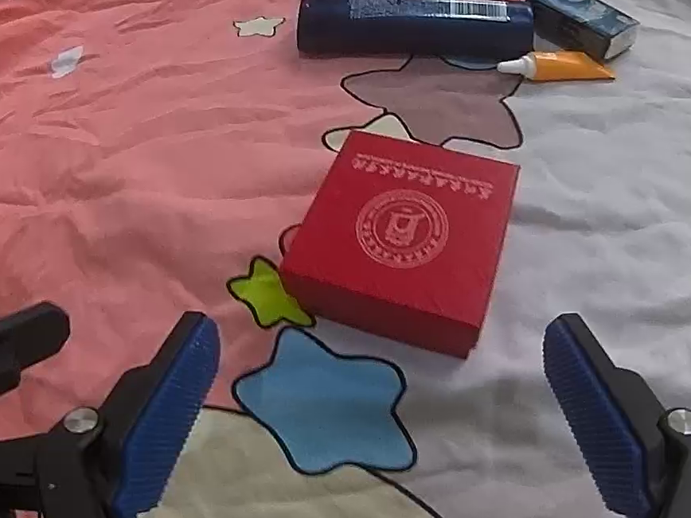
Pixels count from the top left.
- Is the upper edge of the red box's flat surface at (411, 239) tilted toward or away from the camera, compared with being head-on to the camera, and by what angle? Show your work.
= Normal (right, down, forward): x=-0.12, y=-0.49, z=-0.87
Result: 31 deg away
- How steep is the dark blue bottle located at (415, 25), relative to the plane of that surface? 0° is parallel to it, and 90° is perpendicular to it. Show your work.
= Ends: left (297, 22); right (533, 34)
Axis, right to left (right, down, forward): x=-0.98, y=-0.09, z=0.16
Other normal: x=-0.12, y=-0.49, z=-0.87
Result: 1 deg
